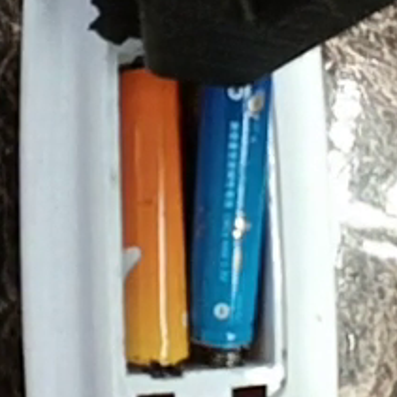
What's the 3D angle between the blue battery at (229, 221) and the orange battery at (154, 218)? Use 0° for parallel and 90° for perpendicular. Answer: 6°
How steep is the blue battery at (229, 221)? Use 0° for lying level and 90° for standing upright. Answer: 4°
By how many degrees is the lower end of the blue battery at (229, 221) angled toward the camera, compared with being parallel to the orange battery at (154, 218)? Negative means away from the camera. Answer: -3
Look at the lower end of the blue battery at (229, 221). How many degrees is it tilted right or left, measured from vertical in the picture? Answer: Left by 3°
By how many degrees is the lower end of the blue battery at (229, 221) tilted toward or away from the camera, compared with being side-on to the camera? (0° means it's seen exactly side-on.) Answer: Toward the camera by 1°
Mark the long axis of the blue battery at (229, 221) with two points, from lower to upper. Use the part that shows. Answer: (221, 364) and (235, 78)
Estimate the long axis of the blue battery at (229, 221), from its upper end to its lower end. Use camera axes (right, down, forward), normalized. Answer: x=-0.05, y=1.00, z=-0.05
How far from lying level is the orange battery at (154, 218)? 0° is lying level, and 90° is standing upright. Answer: 0°
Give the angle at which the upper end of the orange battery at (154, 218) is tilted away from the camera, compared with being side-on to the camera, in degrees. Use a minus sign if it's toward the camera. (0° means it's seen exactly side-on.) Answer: 4
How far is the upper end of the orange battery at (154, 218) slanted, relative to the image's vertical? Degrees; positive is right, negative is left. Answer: -2
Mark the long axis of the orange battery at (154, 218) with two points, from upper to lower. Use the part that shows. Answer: (149, 70) and (159, 367)
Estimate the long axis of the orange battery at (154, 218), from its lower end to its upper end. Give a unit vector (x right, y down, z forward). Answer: x=-0.04, y=-0.99, z=0.10
